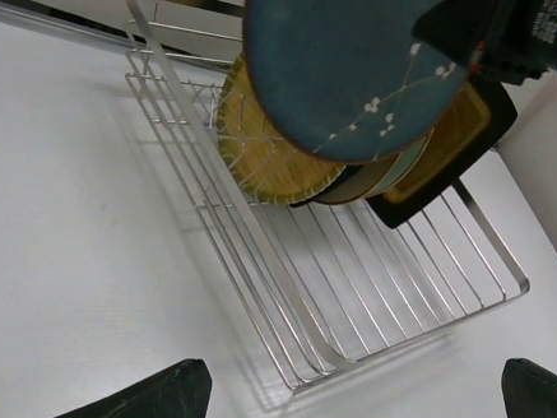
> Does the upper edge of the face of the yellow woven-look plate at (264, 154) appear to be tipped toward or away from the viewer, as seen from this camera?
Away.
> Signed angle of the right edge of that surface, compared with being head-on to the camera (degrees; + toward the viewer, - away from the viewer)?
38
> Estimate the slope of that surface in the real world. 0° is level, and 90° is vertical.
69°.
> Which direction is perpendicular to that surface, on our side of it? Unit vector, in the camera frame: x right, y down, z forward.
x=-0.58, y=-0.14, z=-0.80
